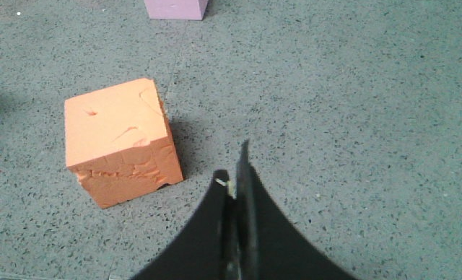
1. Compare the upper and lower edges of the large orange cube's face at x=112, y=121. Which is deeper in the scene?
Upper.
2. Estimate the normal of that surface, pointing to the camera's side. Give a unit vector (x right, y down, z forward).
[-0.06, -0.57, -0.82]
